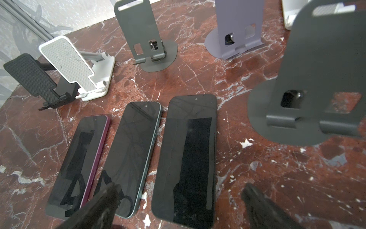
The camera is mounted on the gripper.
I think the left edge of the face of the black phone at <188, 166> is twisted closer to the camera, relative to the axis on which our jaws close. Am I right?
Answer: Nope.
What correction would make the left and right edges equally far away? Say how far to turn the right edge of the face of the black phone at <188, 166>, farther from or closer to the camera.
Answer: Turn it 15 degrees farther from the camera.
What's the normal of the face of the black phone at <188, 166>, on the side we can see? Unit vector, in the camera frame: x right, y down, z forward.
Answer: (-0.30, -0.43, -0.85)
